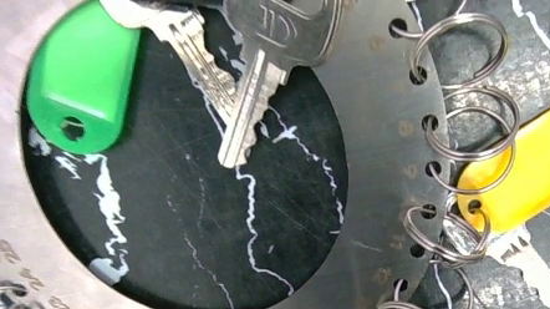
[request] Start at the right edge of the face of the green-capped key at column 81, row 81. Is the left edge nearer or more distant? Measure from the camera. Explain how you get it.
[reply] Normal (right, down, forward): (-0.19, 0.11, -0.98)
Result: More distant.
